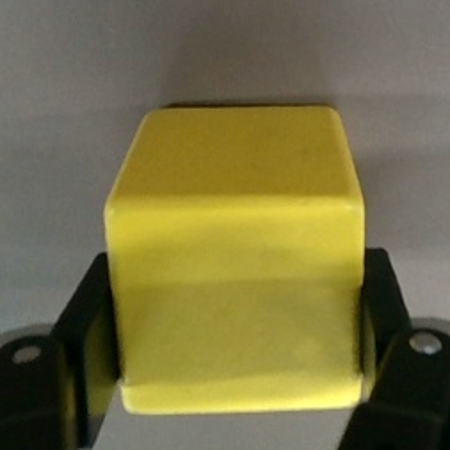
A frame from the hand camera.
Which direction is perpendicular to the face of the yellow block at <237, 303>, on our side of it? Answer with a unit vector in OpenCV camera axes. (-0.08, 0.43, -0.90)
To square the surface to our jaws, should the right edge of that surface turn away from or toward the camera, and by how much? 0°.
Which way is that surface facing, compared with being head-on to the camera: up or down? Down.
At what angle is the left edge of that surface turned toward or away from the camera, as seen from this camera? 4° away.
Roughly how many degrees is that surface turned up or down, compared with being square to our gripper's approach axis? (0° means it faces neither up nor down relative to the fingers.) 4° down.
